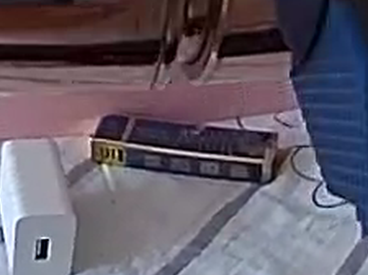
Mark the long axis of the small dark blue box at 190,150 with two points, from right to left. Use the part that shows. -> 290,160 and 89,136
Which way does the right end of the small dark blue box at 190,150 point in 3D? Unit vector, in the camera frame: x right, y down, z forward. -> (0.98, 0.14, -0.14)
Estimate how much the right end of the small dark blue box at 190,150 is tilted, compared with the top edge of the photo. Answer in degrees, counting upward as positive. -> -7
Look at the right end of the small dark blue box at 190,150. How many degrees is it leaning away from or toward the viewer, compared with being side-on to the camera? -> 8° toward
